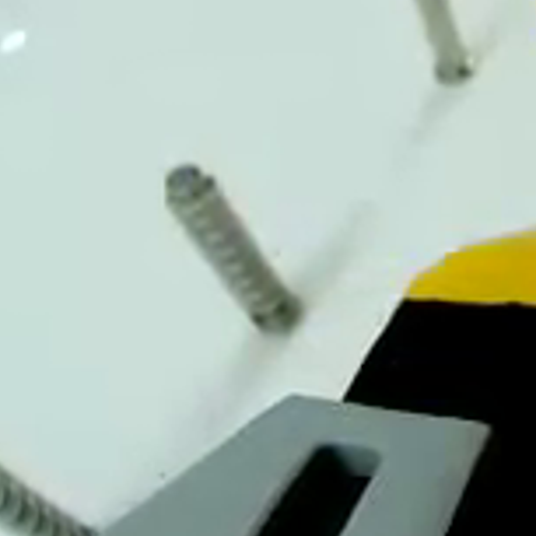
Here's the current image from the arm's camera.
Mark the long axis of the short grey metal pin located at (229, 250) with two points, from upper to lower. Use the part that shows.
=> (174, 169) and (289, 328)
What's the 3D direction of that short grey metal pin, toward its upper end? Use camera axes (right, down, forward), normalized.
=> (-0.43, -0.62, -0.66)
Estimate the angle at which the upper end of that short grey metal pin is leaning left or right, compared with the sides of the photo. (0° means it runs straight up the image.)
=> left by 36°
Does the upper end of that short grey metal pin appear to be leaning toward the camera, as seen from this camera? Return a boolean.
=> true
